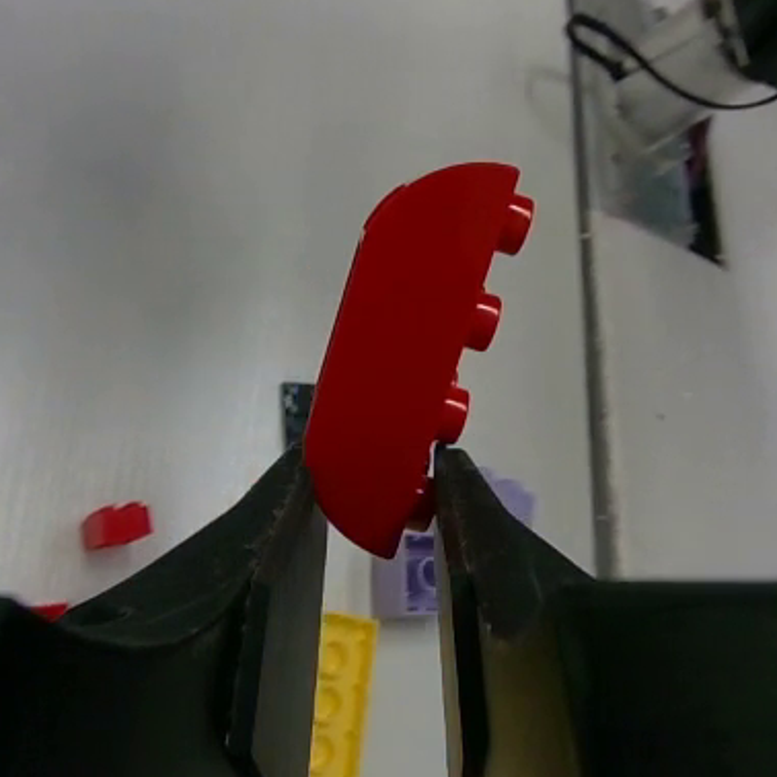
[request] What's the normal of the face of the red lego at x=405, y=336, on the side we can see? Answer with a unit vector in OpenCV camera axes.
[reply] [-0.04, 0.18, -0.98]
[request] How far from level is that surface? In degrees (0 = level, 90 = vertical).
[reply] 45°.
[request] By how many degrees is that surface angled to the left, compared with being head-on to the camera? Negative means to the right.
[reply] 1
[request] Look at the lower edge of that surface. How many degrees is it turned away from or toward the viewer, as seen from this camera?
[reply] Away from the viewer by 7°.
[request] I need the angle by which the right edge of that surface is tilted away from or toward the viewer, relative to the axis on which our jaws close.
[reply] Toward the viewer by 1°.
